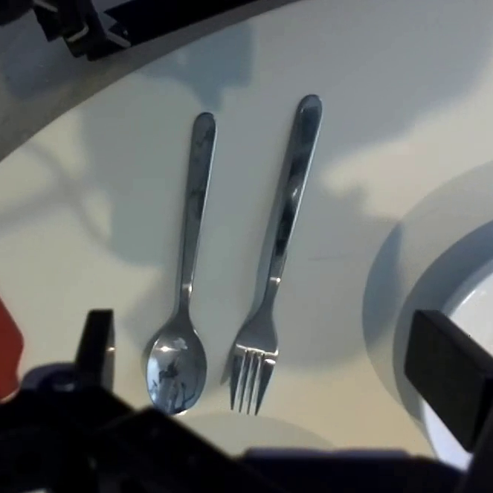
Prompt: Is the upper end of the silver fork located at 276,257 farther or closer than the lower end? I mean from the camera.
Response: closer

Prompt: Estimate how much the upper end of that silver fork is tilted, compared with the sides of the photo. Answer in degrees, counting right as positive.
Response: 13

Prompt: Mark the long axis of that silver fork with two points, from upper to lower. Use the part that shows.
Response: 314,95 and 239,412

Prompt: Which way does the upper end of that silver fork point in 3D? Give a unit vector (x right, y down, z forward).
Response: x=0.20, y=-0.95, z=-0.26

